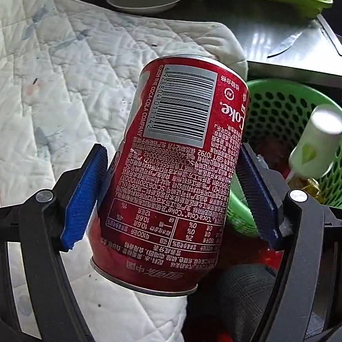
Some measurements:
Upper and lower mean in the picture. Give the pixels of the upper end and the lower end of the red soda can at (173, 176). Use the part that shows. (201, 56) and (142, 292)
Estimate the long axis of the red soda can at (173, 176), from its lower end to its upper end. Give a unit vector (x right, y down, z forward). [0.24, -0.96, 0.14]
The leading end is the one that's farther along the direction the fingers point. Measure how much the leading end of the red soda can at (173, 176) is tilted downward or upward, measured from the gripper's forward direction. 46° upward.
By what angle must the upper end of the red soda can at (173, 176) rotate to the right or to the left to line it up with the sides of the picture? Turn it 14° to the left.
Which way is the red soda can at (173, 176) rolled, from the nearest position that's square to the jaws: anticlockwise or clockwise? Clockwise.
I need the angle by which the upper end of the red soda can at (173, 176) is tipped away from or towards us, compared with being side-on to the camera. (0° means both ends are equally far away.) 9° away from us.
